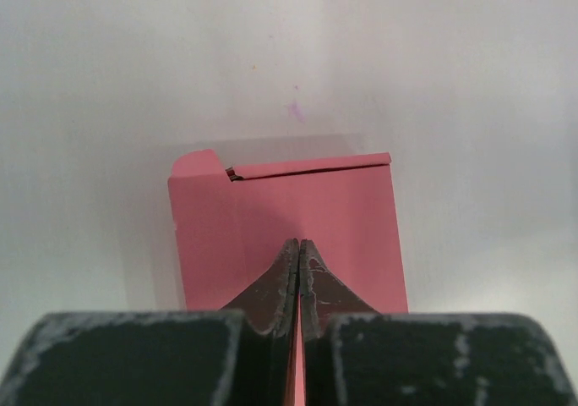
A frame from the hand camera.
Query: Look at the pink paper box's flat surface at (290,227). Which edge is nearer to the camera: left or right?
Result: left
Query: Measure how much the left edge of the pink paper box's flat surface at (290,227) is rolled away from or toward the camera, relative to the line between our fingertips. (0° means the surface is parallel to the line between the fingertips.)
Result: toward by 26 deg
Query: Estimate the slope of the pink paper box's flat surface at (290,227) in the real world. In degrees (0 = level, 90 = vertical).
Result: 2 deg
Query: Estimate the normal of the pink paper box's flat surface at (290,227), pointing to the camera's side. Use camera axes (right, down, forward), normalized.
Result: [0.41, -0.02, -0.91]
